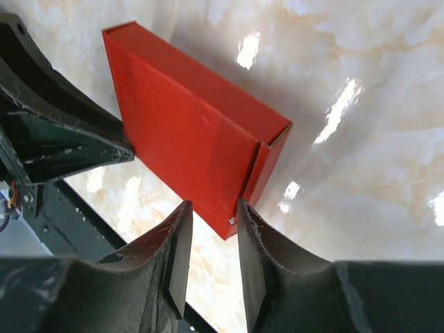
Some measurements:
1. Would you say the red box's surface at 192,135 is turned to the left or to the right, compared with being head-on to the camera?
left
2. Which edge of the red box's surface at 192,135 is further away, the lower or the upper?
lower
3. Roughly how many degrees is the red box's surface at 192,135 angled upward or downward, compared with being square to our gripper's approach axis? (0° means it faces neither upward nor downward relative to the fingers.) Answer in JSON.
{"direction": "up", "degrees": 7}
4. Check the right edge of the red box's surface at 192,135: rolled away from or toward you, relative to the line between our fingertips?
toward
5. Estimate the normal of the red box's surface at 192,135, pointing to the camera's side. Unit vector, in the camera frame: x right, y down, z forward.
(-0.65, 0.51, -0.56)
